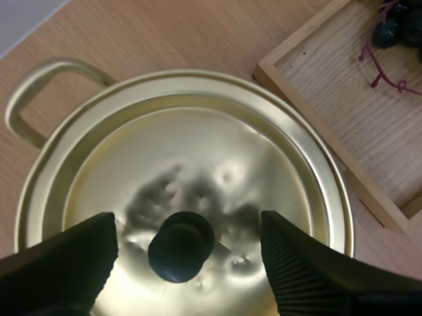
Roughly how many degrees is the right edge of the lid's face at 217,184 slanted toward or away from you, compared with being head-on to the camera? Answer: 0°.
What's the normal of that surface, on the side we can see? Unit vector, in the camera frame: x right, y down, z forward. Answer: [-0.03, -0.03, -1.00]
